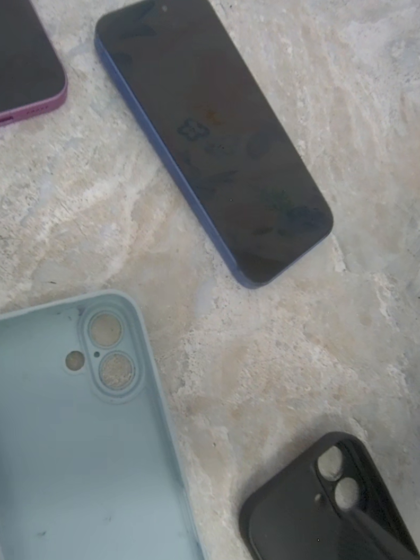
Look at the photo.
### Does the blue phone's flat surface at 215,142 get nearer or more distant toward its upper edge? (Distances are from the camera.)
More distant

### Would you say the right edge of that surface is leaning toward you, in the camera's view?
No

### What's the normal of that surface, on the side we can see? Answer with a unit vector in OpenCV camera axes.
x=0.41, y=-0.27, z=-0.87

